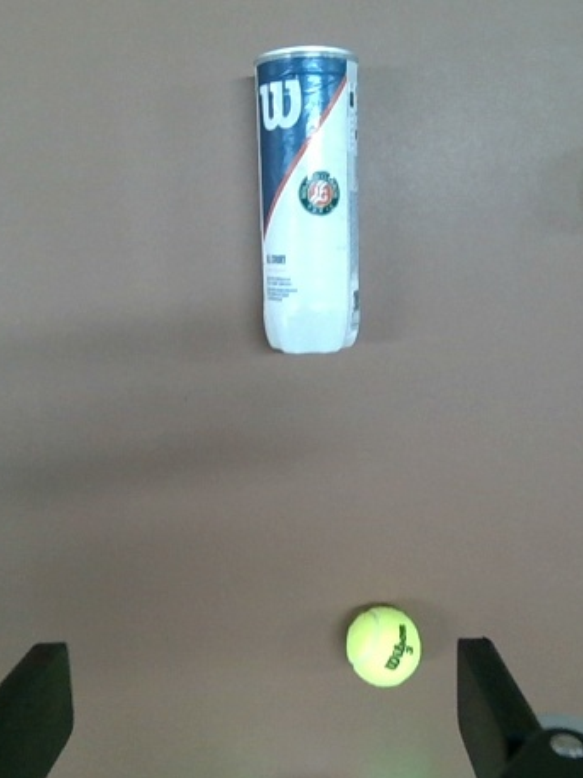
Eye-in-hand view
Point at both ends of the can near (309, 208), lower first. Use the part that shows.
(312, 352) and (306, 46)
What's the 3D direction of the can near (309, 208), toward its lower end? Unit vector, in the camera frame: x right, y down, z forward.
(0.03, 0.97, 0.22)
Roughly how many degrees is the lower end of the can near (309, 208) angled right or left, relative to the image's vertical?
Right by 1°.
